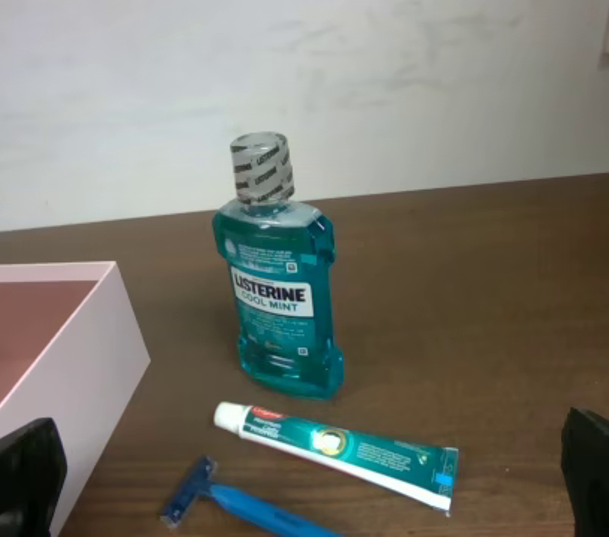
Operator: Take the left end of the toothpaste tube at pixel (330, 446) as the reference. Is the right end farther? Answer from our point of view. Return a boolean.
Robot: false
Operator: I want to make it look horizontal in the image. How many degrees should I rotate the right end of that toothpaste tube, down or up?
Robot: turn it up by 17 degrees
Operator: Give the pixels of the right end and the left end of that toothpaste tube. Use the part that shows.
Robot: (454, 483) and (215, 411)
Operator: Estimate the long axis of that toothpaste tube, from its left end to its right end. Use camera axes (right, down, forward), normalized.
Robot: x=0.93, y=0.15, z=-0.34
